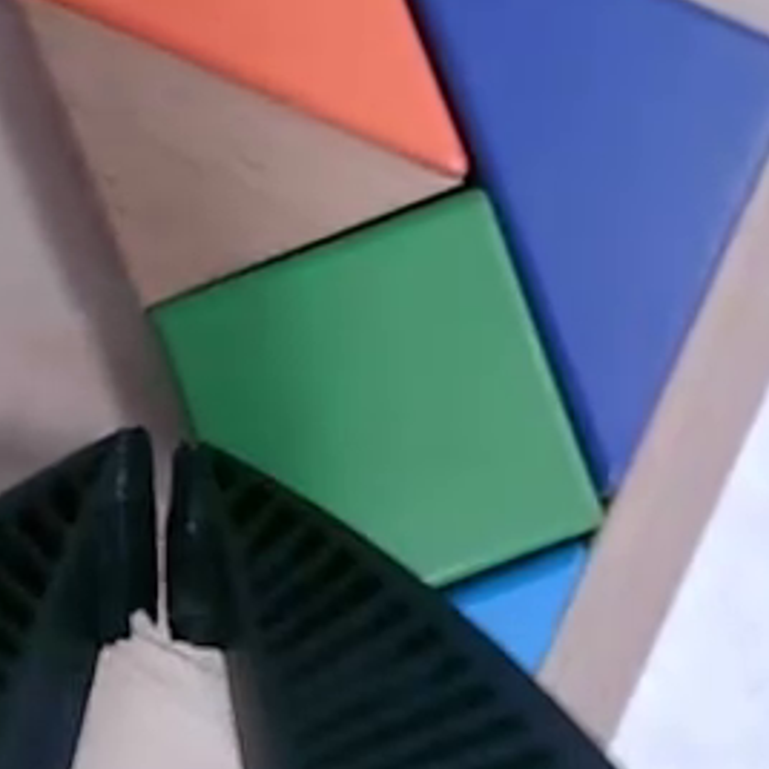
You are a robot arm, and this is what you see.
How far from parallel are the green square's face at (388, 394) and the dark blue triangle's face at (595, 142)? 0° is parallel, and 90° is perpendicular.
3°

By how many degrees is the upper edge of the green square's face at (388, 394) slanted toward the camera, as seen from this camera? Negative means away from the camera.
8

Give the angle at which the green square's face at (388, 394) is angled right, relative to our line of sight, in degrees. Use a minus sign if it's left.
9

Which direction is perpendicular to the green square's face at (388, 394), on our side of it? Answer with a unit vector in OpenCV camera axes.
x=0.15, y=0.13, z=-0.98

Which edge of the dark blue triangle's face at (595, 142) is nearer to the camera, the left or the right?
Left

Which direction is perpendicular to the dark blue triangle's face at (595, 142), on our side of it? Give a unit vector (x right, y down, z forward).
x=0.20, y=0.11, z=-0.97

